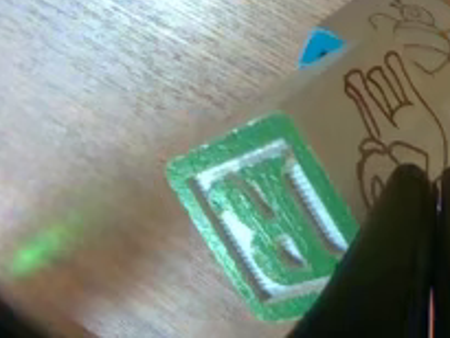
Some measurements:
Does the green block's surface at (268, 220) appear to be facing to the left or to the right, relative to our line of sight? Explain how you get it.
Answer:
Normal (right, down, forward): x=-0.60, y=0.38, z=-0.71
Result: Left
